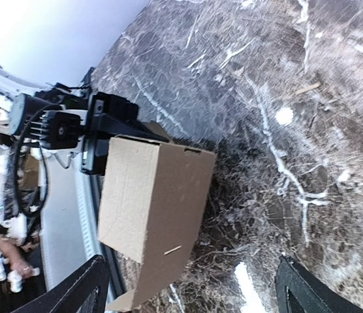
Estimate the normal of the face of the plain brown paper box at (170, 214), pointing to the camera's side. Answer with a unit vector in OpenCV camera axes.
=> [0.79, 0.18, -0.58]
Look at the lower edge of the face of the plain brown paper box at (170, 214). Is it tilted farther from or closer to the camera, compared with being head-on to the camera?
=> Farther.
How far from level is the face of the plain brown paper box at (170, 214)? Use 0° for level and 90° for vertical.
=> 82 degrees.
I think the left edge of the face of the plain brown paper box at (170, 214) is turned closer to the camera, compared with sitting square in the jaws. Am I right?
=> Yes.
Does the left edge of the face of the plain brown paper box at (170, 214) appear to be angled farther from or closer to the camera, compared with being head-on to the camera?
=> Closer.
